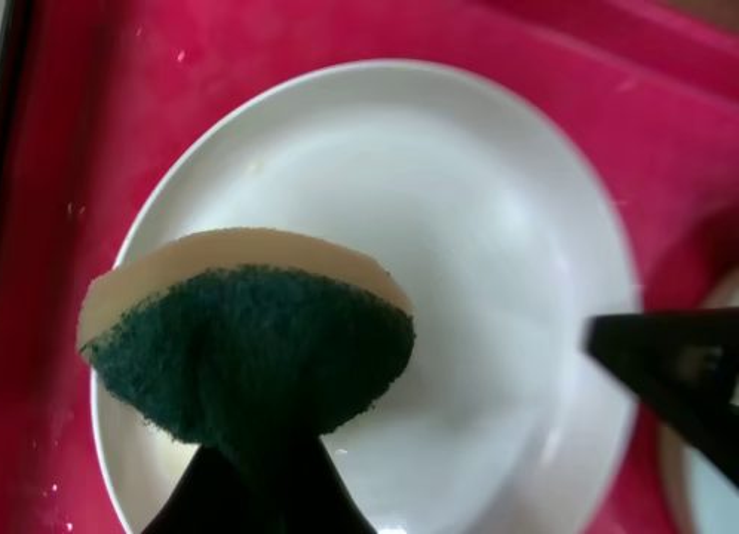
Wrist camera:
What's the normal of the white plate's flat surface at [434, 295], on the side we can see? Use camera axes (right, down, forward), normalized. x=0.45, y=0.05, z=-0.89
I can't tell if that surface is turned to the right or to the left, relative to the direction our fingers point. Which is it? to the right
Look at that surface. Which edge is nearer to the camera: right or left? the left edge
